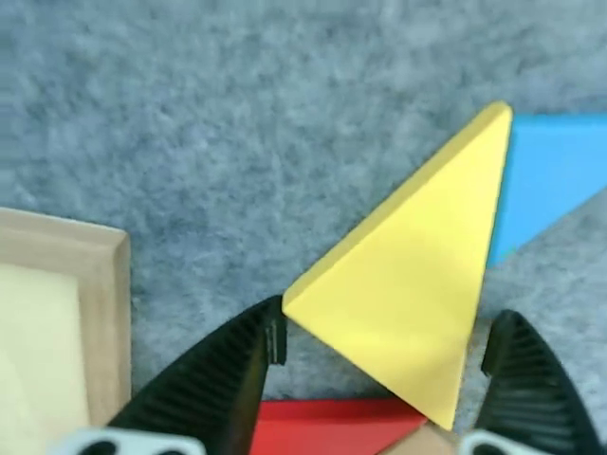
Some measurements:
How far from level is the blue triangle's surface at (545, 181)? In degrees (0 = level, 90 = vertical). 2 degrees
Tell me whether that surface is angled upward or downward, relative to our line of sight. down
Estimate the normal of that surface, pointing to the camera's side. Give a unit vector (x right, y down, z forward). [-0.08, 0.45, -0.89]
